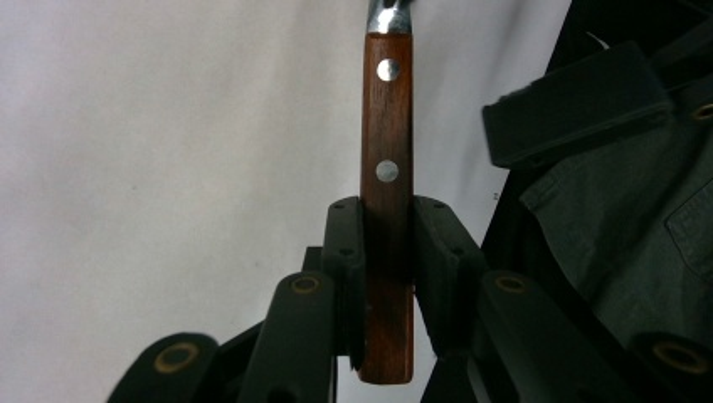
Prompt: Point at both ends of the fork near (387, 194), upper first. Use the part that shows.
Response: (383, 0) and (390, 384)

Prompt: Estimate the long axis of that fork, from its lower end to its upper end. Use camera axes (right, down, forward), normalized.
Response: (-0.02, -1.00, -0.06)

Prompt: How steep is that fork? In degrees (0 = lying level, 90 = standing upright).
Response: 1°

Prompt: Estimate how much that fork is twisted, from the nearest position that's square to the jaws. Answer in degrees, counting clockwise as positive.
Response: -1

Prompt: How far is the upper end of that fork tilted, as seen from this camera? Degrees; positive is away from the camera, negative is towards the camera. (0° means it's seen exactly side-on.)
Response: -3

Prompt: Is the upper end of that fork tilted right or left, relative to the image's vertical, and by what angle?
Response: Left by 1°

